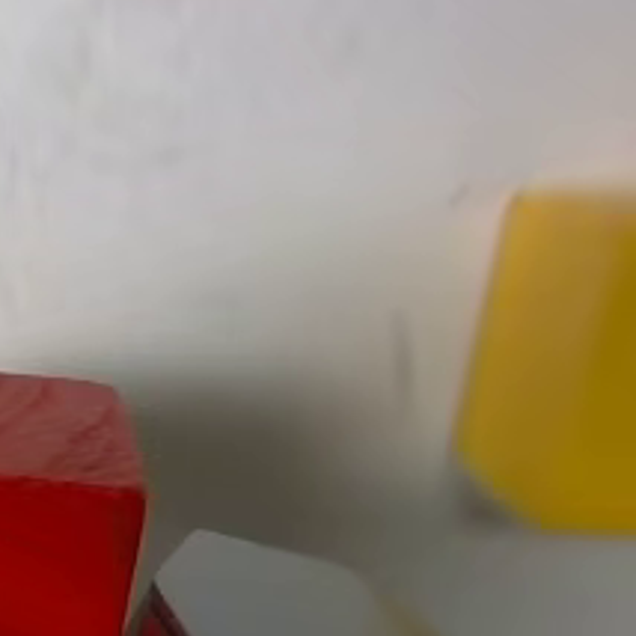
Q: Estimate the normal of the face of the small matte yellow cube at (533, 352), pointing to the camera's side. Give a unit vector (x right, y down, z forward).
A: x=-0.97, y=-0.05, z=-0.22
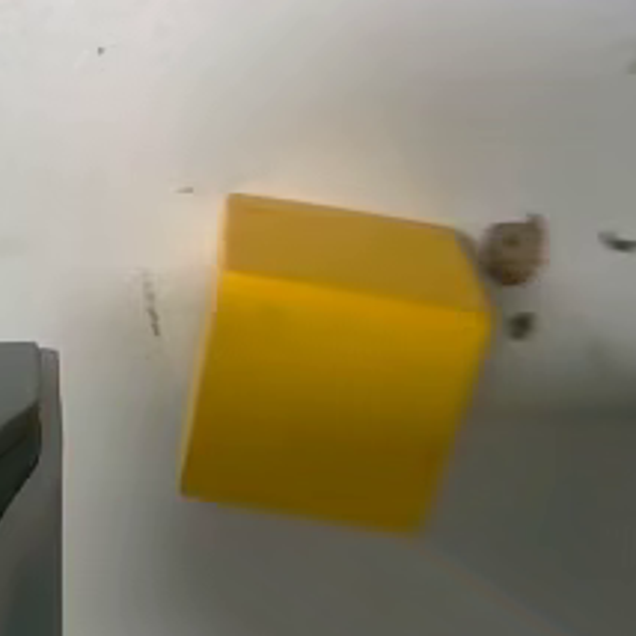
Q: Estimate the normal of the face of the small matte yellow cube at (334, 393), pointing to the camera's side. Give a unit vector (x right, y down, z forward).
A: x=0.07, y=0.40, z=-0.92
